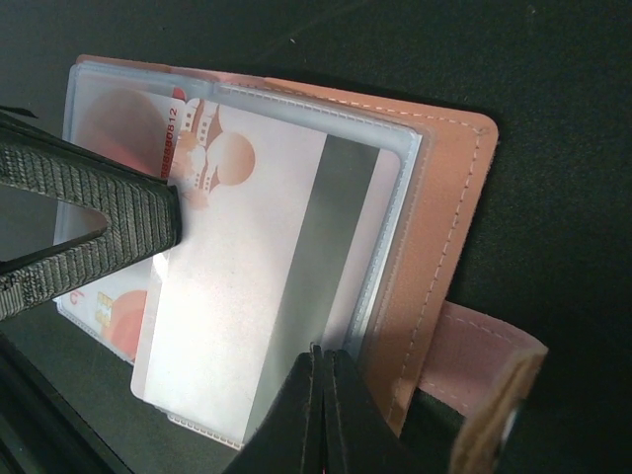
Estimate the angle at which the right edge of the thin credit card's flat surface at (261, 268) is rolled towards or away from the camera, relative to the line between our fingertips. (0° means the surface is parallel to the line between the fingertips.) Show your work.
Normal (right, down, forward): (-0.37, 0.05, -0.93)
Line between the fingertips: (1.00, -0.01, -0.01)
Result: 21 degrees towards the camera

